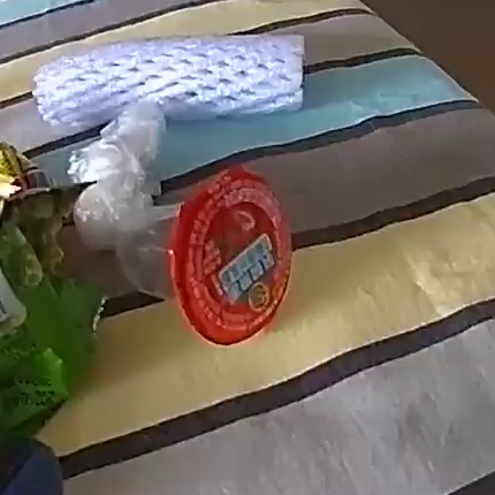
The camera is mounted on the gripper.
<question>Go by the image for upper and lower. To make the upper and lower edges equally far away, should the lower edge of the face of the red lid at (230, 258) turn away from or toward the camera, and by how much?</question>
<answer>Turn it 6 deg toward the camera.</answer>
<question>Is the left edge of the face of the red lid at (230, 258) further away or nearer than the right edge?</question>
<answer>Nearer.</answer>
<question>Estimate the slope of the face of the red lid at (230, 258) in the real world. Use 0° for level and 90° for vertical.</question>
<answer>71 deg.</answer>
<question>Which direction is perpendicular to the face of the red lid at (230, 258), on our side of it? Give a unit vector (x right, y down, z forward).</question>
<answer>(0.74, 0.06, -0.67)</answer>
